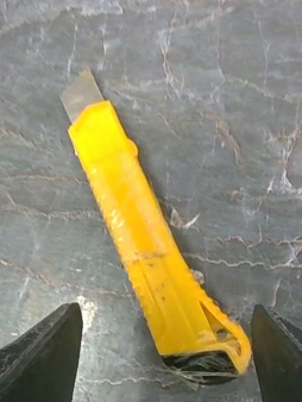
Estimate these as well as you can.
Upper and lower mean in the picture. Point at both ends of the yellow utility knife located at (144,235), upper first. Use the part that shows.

(72,77) and (213,387)

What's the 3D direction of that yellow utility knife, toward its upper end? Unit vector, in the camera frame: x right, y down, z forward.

x=-0.40, y=-0.85, z=0.34

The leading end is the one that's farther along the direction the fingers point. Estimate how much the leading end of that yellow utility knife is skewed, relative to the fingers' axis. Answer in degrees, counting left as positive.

26

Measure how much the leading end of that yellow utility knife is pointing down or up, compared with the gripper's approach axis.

up by 26 degrees

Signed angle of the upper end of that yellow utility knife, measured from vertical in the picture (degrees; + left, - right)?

25

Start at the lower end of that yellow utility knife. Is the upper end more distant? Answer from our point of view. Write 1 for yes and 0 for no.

1

